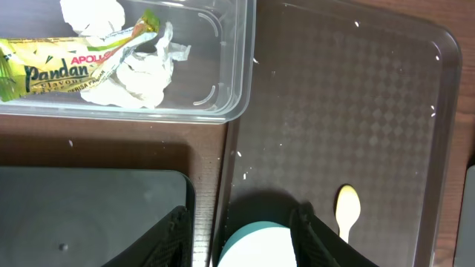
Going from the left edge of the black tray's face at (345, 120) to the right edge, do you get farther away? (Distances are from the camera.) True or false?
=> true
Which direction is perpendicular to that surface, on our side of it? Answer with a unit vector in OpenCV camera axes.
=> x=0.18, y=0.03, z=-0.98
